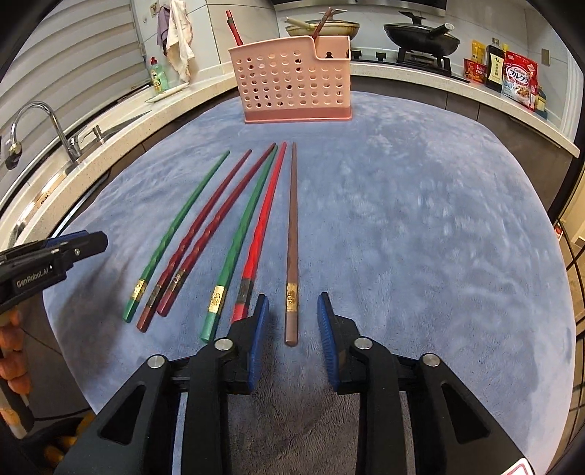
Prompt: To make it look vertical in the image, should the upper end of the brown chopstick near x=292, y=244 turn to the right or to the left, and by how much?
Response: turn it left by 1 deg

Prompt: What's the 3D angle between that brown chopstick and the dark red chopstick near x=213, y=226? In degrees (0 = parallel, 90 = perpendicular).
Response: 17 deg

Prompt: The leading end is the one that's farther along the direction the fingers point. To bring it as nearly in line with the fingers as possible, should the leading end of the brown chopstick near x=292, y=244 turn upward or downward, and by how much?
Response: turn it down by 36 deg

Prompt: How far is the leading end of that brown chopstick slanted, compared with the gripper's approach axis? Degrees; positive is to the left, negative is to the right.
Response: -1

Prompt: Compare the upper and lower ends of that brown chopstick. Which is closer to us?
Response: lower

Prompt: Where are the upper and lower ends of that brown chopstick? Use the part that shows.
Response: x=294, y=142 and x=291, y=346

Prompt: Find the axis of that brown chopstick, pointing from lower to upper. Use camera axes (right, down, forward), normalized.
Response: [0.01, -0.75, 0.66]

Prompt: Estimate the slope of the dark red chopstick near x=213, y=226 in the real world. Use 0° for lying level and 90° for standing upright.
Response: 1 deg

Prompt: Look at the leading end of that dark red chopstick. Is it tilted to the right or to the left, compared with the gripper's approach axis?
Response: right

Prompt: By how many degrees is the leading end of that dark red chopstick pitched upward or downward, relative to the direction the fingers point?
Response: up by 38 deg

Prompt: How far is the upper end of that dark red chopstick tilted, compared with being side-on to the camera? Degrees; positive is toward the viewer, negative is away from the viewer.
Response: -37

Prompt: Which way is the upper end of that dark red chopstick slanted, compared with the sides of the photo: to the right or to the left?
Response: right

